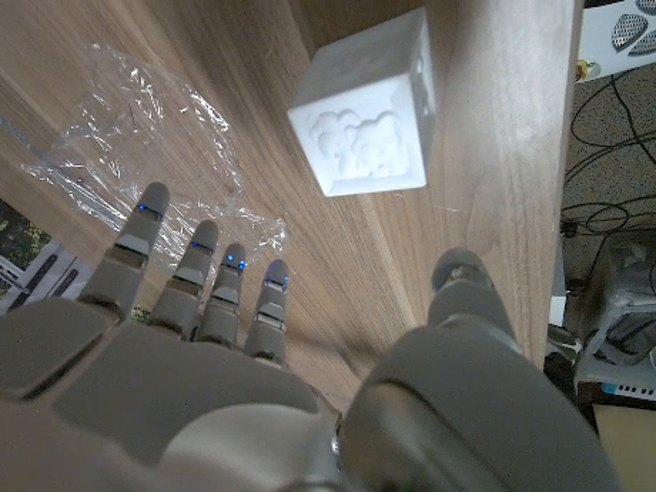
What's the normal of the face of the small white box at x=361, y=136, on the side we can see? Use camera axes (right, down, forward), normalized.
x=-0.28, y=0.74, z=-0.61
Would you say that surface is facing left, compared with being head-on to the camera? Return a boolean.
True
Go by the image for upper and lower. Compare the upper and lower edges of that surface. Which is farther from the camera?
The lower edge.
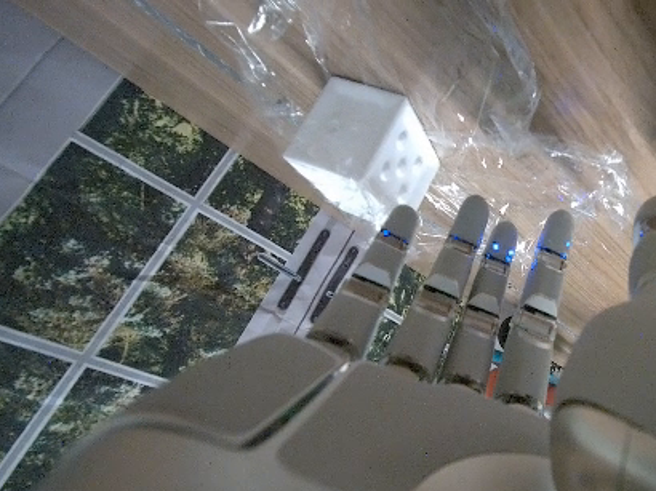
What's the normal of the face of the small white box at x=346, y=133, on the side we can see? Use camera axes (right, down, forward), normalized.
x=-0.52, y=-0.41, z=-0.75
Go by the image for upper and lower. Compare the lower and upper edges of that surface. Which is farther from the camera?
The upper edge.
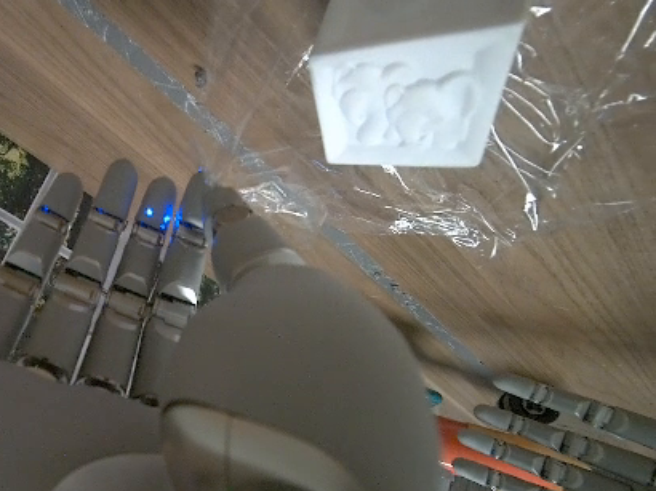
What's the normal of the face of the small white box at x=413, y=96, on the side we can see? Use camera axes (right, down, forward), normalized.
x=-0.29, y=0.82, z=-0.49
